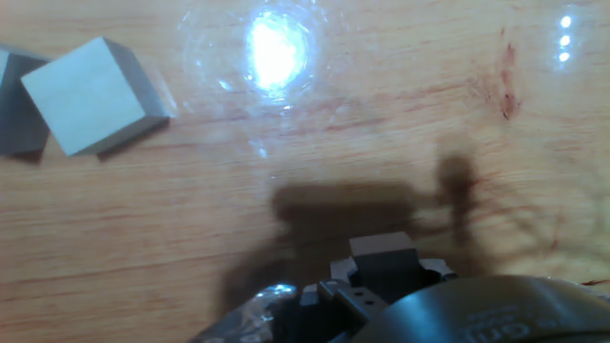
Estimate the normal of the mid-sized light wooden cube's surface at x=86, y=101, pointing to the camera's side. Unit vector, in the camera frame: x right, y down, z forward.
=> x=0.05, y=0.11, z=-0.99
